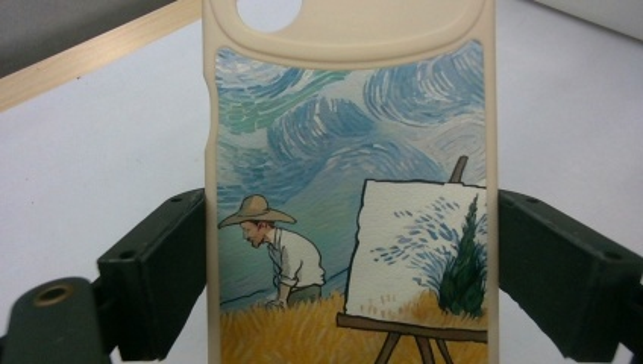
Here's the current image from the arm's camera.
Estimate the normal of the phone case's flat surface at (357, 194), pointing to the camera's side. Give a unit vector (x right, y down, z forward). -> [0.00, -0.04, -1.00]
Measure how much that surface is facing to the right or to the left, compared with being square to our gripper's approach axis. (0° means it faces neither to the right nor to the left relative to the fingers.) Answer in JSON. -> {"direction": "none", "degrees": 0}
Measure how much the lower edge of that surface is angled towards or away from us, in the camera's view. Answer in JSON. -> {"direction": "none", "degrees": 0}
